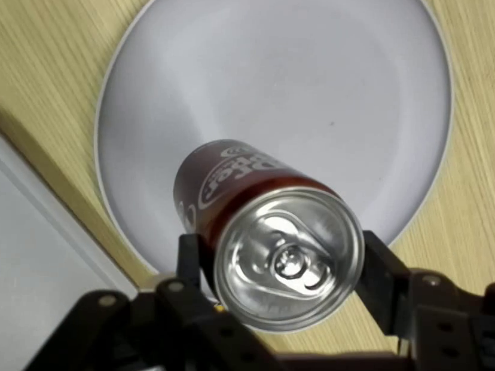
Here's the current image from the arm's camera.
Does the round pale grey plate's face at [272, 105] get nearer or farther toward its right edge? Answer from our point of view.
Farther.
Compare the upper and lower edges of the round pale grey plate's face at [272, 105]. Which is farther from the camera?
The lower edge.
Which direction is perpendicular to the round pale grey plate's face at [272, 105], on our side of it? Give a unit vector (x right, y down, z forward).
(0.29, 0.32, -0.90)
